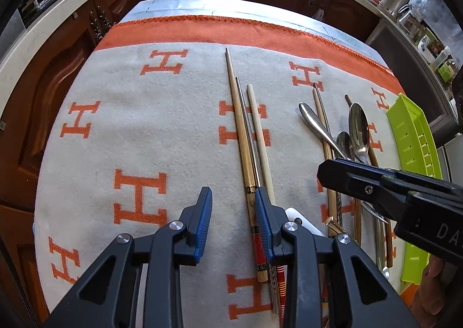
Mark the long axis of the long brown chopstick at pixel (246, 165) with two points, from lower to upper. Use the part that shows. (261, 282) and (227, 48)
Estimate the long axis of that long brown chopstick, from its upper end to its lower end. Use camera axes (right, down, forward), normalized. (0.12, 0.95, -0.28)
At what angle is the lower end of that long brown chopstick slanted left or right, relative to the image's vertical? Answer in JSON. {"direction": "right", "degrees": 8}
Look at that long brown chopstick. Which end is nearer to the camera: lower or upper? The lower end.
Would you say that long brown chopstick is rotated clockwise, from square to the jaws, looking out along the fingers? No.
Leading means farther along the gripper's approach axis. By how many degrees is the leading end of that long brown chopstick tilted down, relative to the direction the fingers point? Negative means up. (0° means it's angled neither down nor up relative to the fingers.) -53
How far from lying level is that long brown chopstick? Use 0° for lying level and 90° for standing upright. 1 degree.
